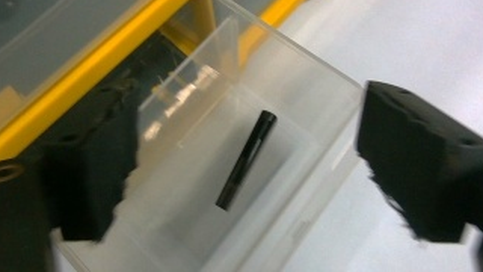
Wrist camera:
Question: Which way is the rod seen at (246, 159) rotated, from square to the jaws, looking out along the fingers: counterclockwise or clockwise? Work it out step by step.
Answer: Ends: upper (270, 112); lower (220, 207)
Axis, lower to upper (right, down, forward): (0.47, -0.88, 0.10)
Fingers: (-0.06, -0.43, 0.90)
Result: clockwise

